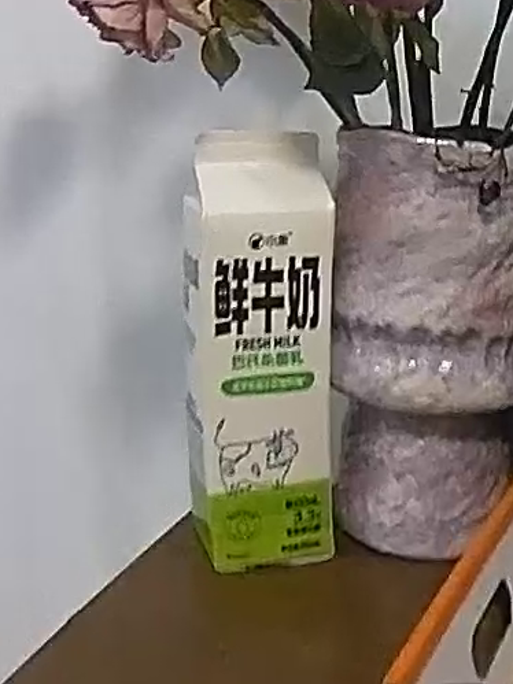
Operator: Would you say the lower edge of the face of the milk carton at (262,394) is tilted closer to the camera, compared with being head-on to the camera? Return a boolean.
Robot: false
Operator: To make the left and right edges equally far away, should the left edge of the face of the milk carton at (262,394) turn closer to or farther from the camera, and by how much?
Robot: turn it farther from the camera by 12 deg
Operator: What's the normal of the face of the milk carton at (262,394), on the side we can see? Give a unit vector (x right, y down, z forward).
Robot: [0.20, 0.24, -0.95]
